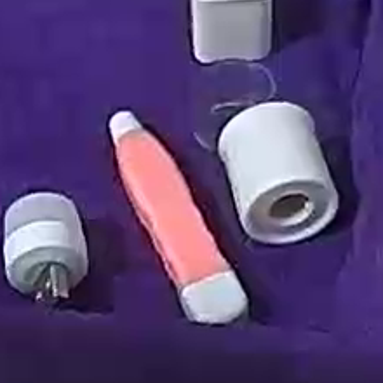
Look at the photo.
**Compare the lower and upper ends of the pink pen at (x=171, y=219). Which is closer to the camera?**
The lower end.

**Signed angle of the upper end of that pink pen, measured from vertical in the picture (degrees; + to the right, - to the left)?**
-27

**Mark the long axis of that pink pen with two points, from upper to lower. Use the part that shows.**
(x=117, y=113) and (x=225, y=326)

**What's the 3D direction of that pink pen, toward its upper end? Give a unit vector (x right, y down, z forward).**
x=-0.36, y=-0.68, z=0.64

